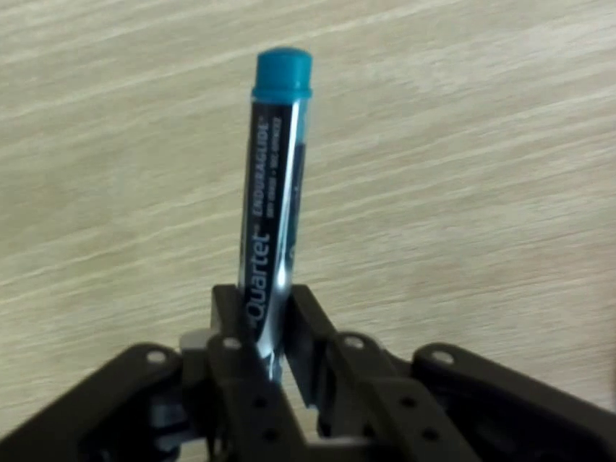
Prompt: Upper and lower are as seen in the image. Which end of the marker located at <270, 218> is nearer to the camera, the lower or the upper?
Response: upper

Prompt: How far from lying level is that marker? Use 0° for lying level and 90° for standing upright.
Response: 3 degrees

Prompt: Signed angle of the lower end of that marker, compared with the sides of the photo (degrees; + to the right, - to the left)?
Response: -4

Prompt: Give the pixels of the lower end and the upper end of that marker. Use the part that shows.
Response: <259, 378> and <283, 48>

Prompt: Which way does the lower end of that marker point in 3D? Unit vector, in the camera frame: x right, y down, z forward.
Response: x=-0.08, y=0.96, z=0.26

